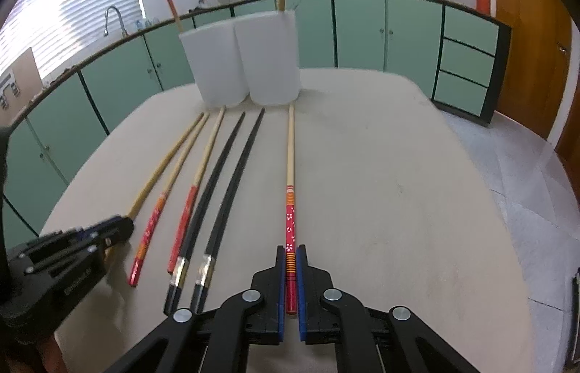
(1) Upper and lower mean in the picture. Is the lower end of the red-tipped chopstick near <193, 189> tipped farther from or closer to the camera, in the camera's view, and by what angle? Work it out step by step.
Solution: Ends: lower <171, 274>; upper <225, 107>
Axis, upper to lower (right, down, forward): x=0.04, y=0.71, z=-0.70
Result: 48° closer
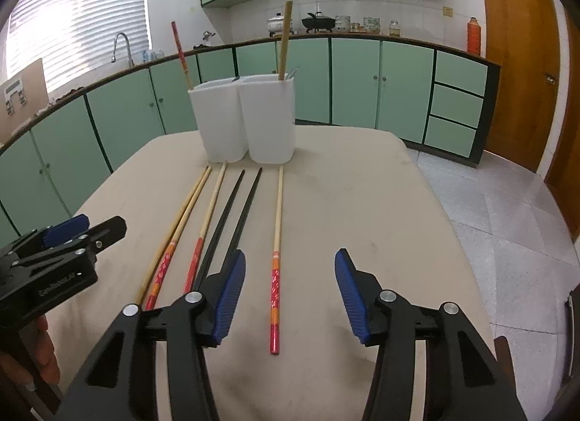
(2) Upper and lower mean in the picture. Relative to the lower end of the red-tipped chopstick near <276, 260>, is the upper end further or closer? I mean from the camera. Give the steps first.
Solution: Ends: upper <281, 166>; lower <273, 354>
Axis, lower to upper (right, down, forward): x=-0.01, y=-0.65, z=0.76
Result: further
